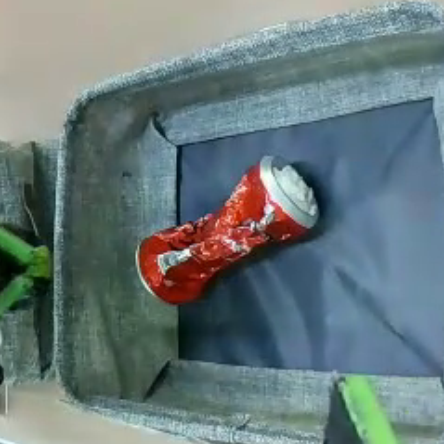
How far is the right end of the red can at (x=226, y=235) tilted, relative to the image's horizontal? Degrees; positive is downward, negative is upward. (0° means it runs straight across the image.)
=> -32
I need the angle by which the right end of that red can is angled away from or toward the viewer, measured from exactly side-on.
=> 29 deg toward
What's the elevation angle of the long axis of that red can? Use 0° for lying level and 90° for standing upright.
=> 1 deg
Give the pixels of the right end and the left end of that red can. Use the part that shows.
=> (x=307, y=184) and (x=145, y=285)
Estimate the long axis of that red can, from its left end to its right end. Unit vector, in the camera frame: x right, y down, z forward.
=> x=0.74, y=-0.47, z=-0.48
